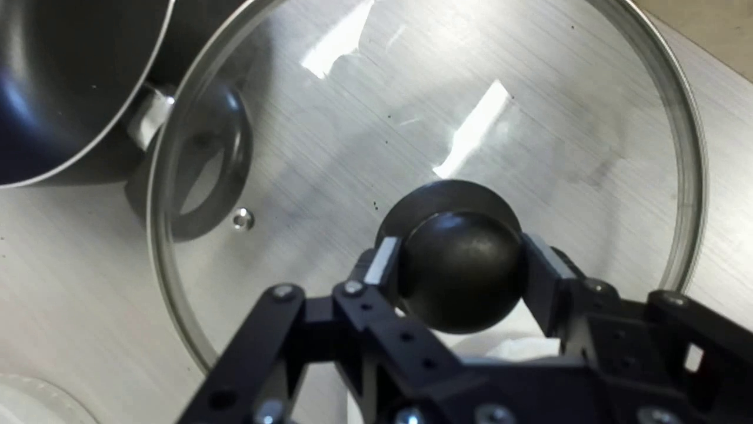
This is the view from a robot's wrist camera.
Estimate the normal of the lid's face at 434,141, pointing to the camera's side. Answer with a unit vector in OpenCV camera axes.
[-0.24, 0.06, -0.97]

